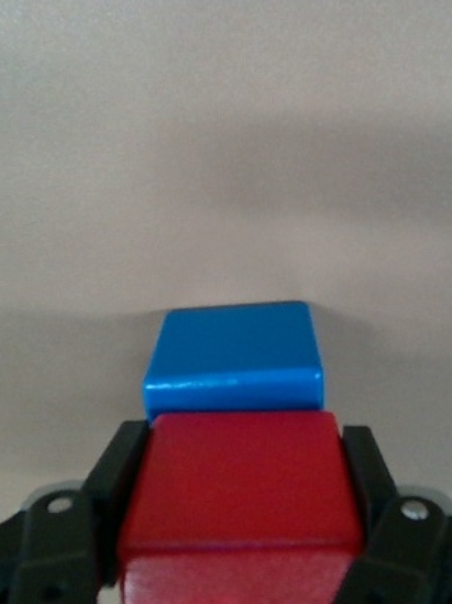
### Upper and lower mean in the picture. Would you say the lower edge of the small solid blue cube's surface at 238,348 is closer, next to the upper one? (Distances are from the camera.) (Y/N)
Y

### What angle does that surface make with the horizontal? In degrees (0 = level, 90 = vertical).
88°

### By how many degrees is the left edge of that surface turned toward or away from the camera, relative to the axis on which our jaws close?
1° away from the camera

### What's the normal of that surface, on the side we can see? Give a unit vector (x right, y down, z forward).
(-0.07, -0.91, -0.41)

